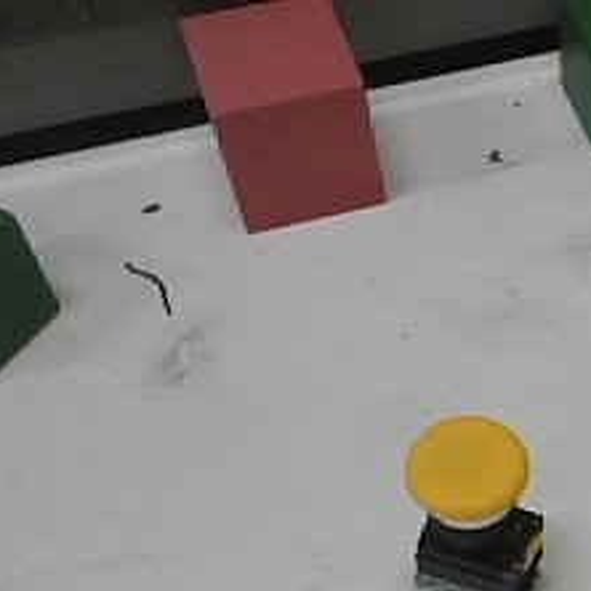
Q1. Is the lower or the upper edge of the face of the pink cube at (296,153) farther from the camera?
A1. Lower

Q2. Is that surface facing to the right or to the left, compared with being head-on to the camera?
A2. Right

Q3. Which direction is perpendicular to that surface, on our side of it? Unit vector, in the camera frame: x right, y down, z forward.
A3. (0.18, 0.69, -0.70)

